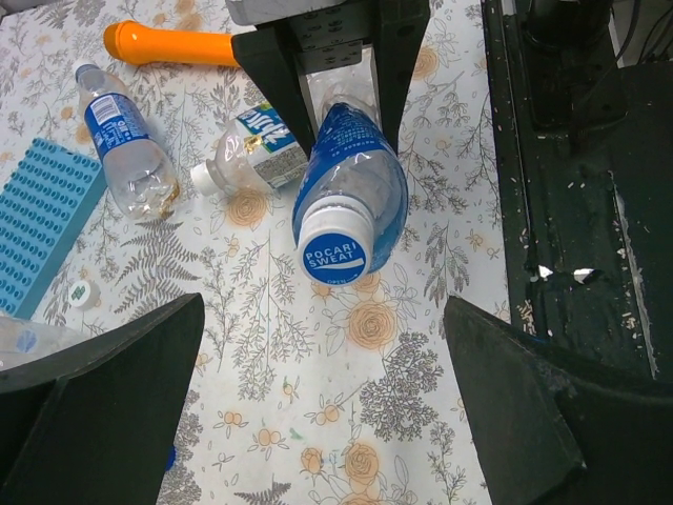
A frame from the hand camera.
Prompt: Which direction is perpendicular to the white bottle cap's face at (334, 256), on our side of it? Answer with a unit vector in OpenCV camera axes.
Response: x=-0.07, y=0.56, z=-0.83

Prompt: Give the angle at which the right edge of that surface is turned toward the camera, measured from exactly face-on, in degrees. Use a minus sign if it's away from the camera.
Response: 5

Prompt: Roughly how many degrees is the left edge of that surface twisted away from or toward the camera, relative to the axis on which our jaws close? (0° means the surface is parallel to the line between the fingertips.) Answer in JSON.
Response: {"direction": "away", "degrees": 5}

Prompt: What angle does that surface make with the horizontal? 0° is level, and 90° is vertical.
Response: 53 deg

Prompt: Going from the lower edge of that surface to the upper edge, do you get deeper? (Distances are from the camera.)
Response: no

